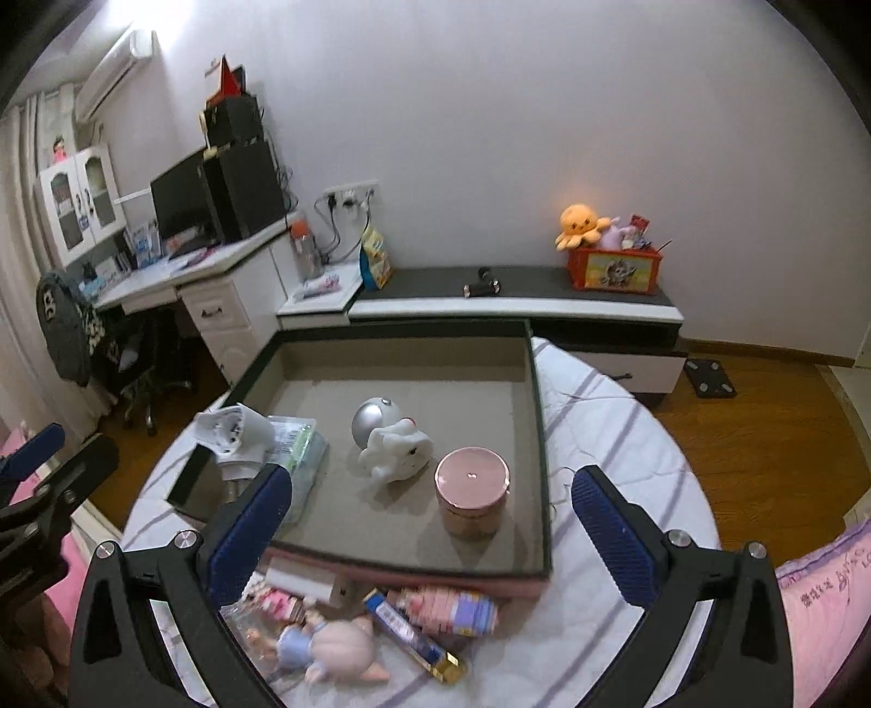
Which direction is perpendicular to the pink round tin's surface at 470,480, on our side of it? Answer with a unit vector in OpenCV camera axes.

[-0.11, -0.77, -0.63]

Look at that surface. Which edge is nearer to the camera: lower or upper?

The lower edge

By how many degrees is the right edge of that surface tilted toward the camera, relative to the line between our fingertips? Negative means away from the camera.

7

